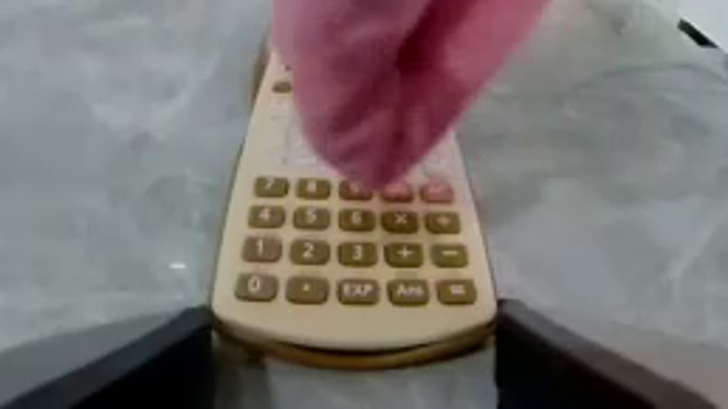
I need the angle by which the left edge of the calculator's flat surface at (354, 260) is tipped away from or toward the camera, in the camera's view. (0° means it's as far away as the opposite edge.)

toward by 6 deg

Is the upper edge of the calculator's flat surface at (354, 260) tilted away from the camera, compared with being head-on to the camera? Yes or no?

yes

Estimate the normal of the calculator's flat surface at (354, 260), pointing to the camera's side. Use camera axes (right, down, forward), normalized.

x=0.10, y=-0.60, z=-0.79

